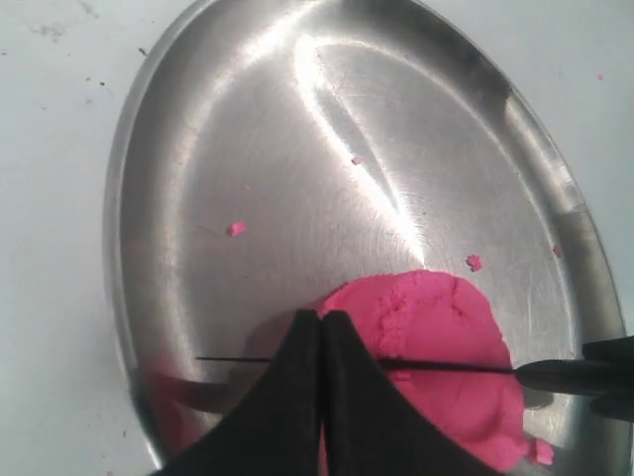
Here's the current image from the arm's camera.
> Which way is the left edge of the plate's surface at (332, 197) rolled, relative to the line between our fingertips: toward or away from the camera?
Toward.
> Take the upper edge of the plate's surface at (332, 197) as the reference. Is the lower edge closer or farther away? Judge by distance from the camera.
Closer.
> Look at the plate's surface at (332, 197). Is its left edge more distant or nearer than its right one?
Nearer.
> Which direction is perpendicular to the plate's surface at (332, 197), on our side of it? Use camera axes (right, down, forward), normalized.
[0.55, -0.29, -0.78]
